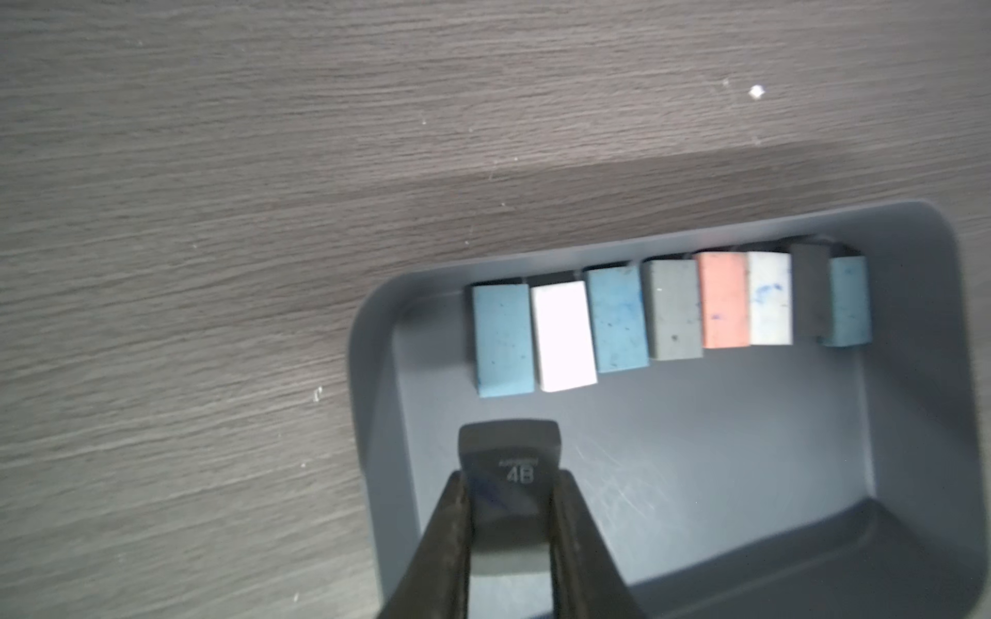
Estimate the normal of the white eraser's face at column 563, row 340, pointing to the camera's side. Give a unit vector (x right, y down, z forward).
[0.20, 0.04, -0.98]
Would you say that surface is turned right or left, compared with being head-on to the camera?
right
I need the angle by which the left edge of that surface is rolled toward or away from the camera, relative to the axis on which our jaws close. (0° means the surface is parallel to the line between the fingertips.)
toward by 13°
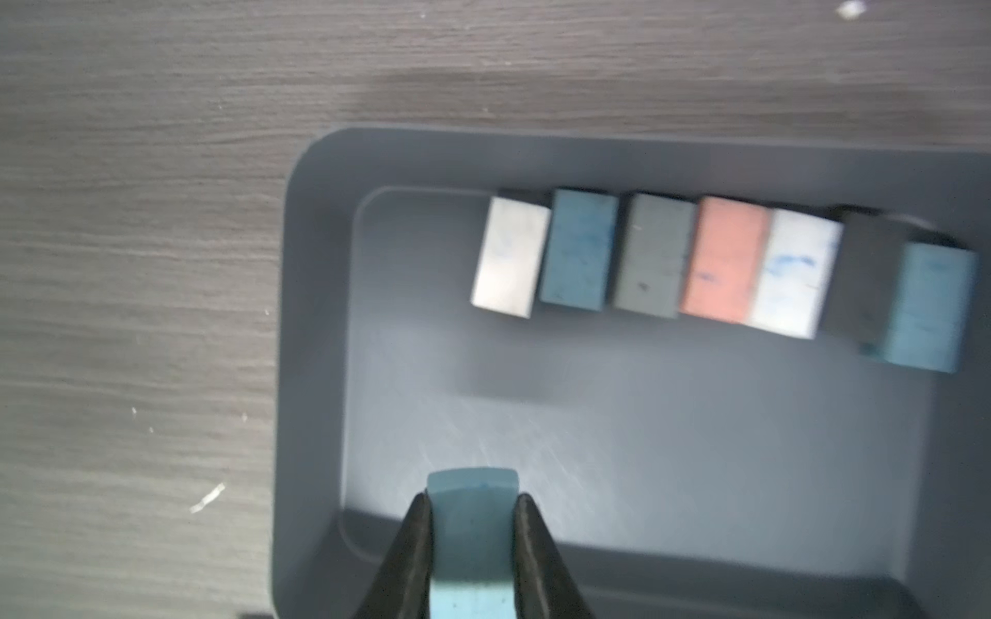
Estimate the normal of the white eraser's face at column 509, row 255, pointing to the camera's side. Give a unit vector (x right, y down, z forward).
[0.00, 0.07, -1.00]
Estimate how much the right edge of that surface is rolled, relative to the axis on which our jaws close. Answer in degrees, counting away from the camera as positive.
-2
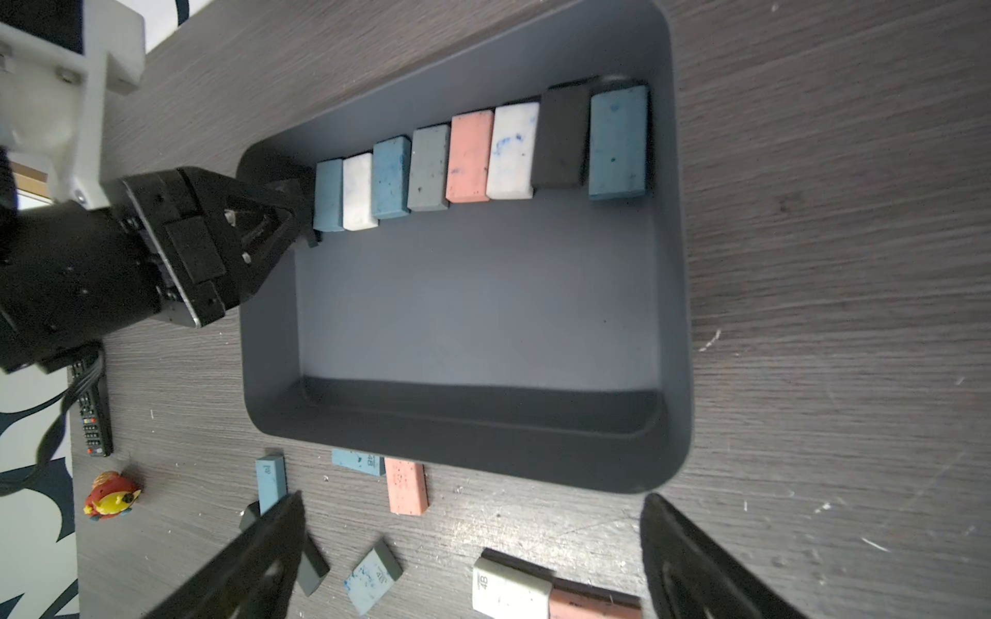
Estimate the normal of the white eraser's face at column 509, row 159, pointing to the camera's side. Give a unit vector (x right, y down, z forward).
[-0.39, 0.00, -0.92]
